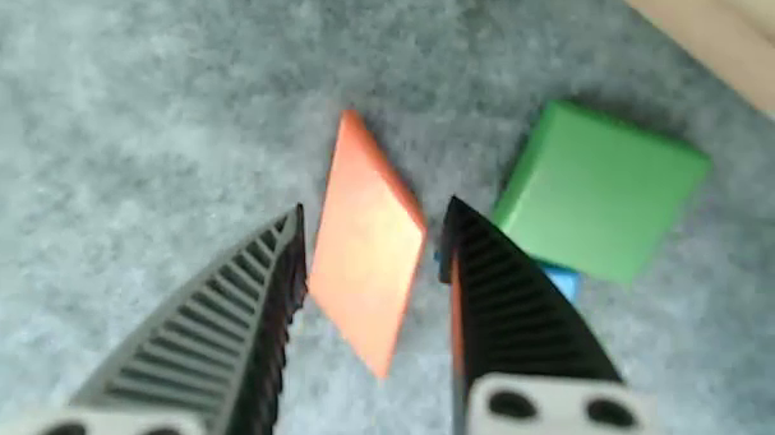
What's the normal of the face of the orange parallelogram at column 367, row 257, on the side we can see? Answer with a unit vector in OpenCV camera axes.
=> x=-0.19, y=0.46, z=-0.86
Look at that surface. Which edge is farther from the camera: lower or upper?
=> Lower
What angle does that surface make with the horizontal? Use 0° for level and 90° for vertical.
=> 9 deg
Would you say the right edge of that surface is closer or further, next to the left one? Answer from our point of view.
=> Closer
